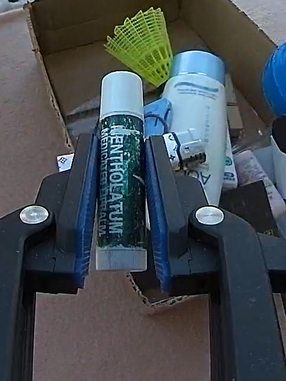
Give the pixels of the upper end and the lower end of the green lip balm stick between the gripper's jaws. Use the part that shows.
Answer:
x=122, y=71 and x=119, y=271
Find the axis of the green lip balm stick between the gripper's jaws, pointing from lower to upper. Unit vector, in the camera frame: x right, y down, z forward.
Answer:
(-0.02, -0.95, 0.32)
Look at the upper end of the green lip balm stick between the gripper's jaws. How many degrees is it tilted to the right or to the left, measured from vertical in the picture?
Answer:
1 degree right
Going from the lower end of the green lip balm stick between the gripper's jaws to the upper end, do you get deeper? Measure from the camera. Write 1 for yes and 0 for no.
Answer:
1
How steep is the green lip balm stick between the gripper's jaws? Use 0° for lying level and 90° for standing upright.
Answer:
5 degrees
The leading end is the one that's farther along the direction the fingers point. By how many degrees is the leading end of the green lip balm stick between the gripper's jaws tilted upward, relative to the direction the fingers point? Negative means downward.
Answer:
33
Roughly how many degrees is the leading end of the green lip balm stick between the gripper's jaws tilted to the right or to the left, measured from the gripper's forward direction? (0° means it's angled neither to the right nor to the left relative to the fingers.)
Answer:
1 degree right
